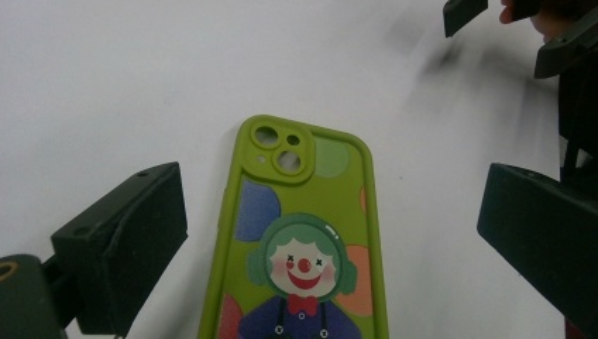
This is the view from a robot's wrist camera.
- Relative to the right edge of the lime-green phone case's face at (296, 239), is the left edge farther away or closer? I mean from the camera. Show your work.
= Normal (right, down, forward): (0.27, -0.51, -0.82)
Result: Closer
